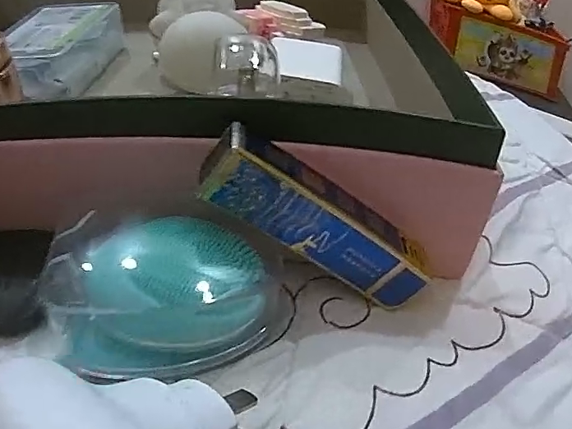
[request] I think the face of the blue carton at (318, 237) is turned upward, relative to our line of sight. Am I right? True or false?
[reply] False.
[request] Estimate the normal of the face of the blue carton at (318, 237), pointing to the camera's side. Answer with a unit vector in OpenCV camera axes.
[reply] x=0.04, y=0.60, z=-0.80
